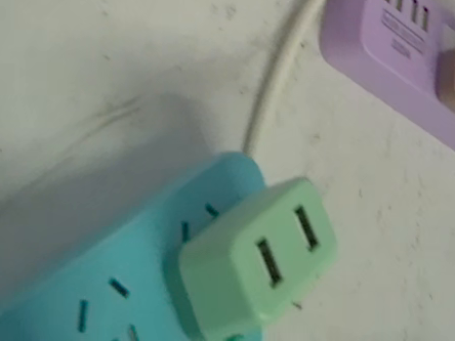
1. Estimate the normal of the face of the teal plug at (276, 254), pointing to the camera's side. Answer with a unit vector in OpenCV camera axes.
[0.51, -0.16, -0.85]
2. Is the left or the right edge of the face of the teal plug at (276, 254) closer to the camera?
left
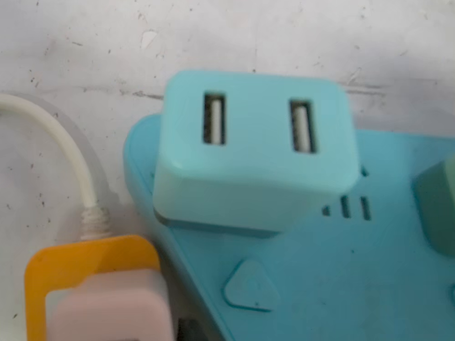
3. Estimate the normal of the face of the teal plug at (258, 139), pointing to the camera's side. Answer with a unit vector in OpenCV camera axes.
[0.24, -0.36, -0.90]
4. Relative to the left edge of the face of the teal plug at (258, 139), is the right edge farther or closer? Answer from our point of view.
farther
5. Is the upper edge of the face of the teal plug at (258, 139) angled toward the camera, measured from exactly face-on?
no
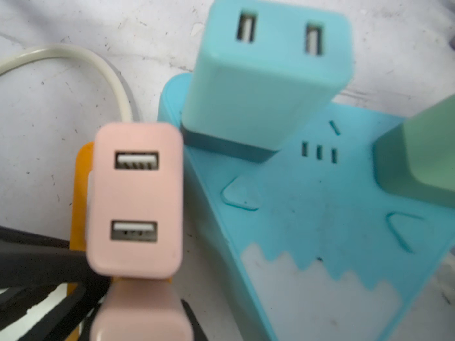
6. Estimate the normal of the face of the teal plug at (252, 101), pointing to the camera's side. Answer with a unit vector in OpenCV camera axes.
[-0.13, 0.87, -0.48]
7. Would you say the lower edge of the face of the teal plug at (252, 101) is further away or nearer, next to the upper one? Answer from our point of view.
further away
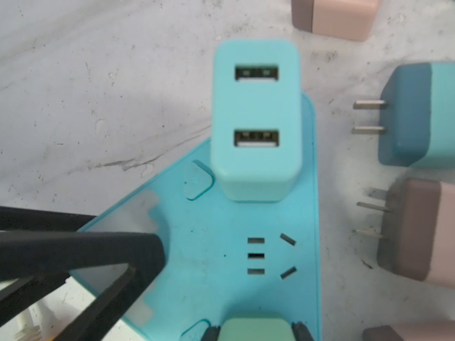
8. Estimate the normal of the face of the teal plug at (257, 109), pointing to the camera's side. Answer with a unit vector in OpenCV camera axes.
[-0.14, -0.25, -0.96]
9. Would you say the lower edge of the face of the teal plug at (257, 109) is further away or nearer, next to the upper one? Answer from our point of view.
nearer
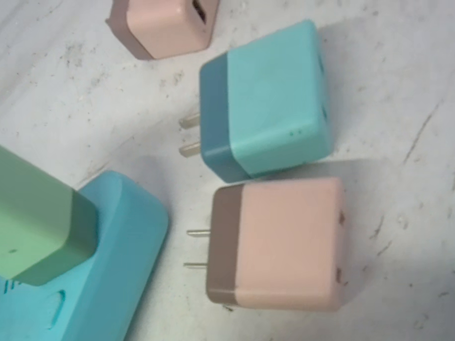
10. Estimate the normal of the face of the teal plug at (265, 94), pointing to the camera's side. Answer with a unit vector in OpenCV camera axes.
[-0.40, -0.37, -0.84]
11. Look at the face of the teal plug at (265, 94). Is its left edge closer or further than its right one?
further
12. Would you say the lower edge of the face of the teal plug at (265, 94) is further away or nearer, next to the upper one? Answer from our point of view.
nearer
